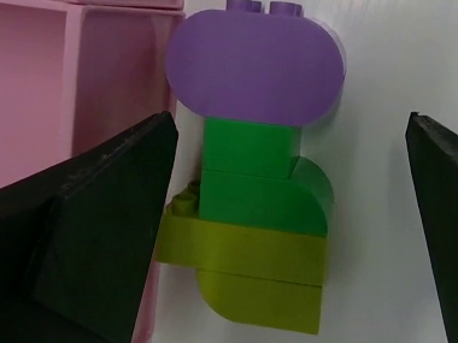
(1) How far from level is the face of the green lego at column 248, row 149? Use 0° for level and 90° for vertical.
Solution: 1°
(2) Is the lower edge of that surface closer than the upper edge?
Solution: no
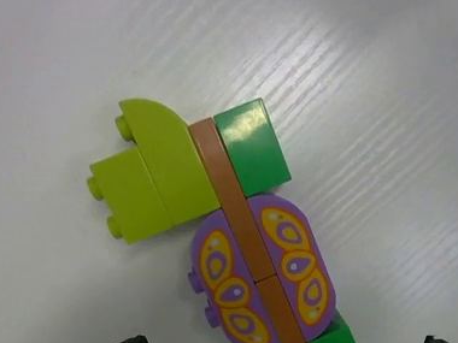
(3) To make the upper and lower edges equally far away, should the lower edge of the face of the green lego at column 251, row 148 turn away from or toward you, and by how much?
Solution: turn it away from me by 5°
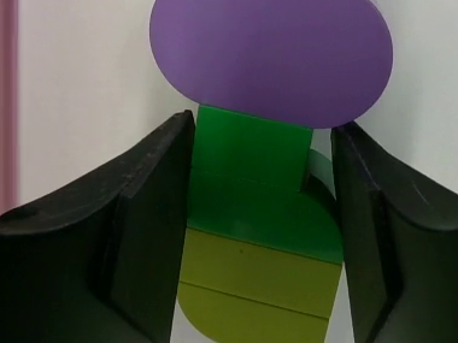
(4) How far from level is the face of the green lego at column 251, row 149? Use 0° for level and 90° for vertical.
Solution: 5°
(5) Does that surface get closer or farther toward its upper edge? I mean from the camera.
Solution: closer
